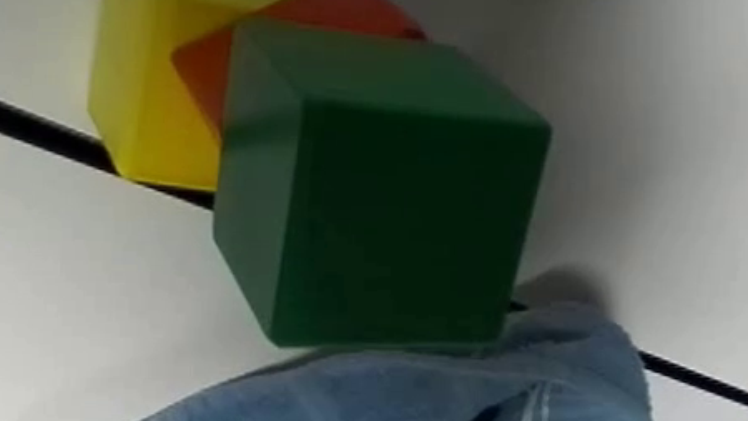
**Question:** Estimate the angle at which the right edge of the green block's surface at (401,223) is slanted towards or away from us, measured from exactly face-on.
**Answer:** 21° away

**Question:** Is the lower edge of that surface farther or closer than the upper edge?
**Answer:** farther

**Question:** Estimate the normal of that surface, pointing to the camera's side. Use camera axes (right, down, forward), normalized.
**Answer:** x=0.31, y=0.40, z=-0.86

